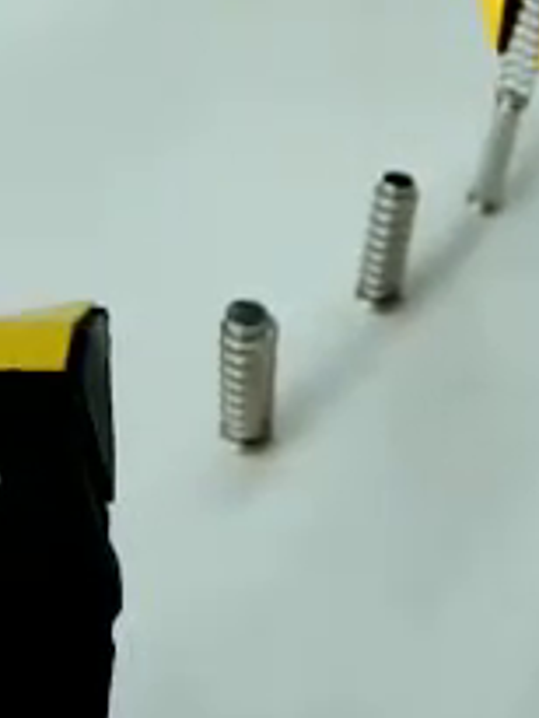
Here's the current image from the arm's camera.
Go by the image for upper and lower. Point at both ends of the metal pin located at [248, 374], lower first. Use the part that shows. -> [246, 447] and [251, 300]
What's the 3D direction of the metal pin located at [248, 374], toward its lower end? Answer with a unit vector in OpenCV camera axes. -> [-0.06, 0.64, 0.77]
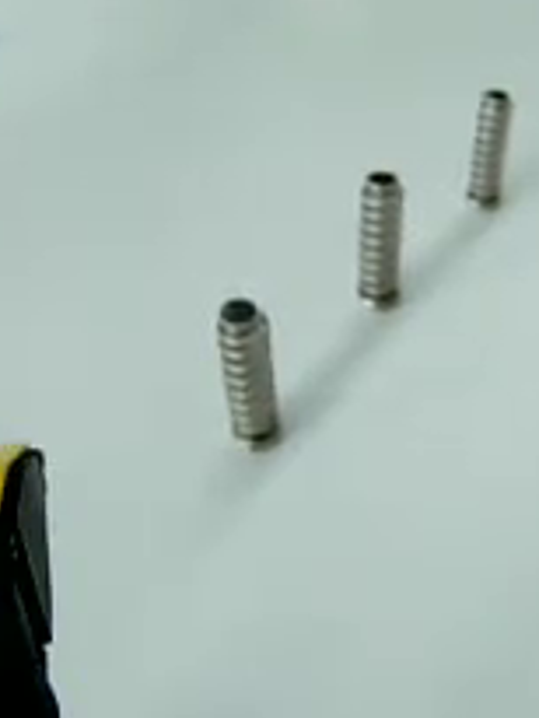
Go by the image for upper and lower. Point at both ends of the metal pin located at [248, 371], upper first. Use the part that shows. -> [239, 298] and [258, 443]
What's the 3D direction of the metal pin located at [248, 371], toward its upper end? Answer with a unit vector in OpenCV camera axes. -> [-0.06, -0.66, -0.75]
